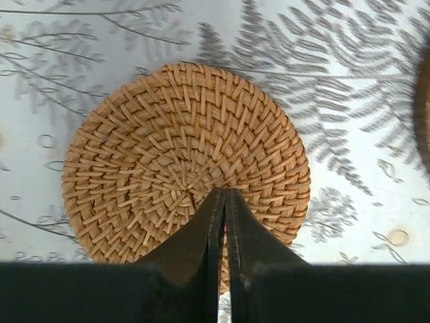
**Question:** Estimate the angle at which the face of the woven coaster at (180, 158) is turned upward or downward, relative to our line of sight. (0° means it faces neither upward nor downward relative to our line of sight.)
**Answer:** down by 16 degrees

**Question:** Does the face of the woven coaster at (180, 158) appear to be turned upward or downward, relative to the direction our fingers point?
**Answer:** up

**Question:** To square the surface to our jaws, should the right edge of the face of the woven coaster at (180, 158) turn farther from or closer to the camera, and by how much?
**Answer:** turn it closer to the camera by 7 degrees

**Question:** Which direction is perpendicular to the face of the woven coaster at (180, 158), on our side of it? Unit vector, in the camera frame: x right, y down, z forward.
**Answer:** x=0.09, y=0.28, z=-0.96

